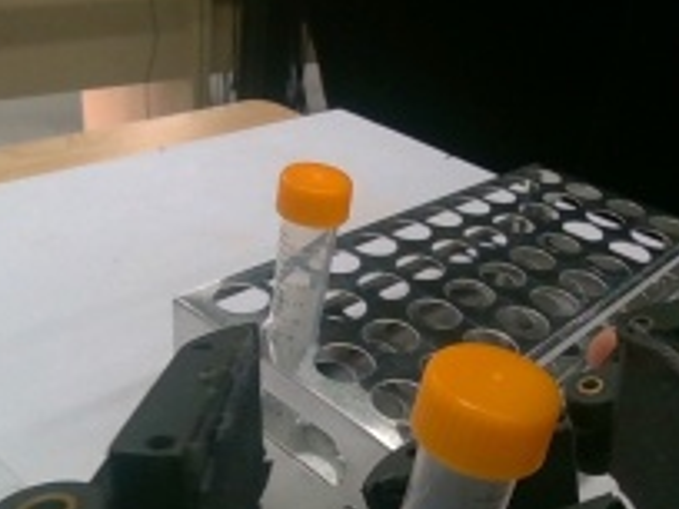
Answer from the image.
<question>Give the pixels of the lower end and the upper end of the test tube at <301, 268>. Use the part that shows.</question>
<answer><283, 370> and <320, 163></answer>
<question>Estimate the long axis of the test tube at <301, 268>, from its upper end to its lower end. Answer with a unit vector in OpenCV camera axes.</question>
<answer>(-0.18, 0.86, 0.48)</answer>
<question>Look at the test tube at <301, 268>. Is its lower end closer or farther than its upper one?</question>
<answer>Farther.</answer>
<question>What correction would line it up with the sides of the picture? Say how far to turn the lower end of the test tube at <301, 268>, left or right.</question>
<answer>Turn it 10 deg right.</answer>
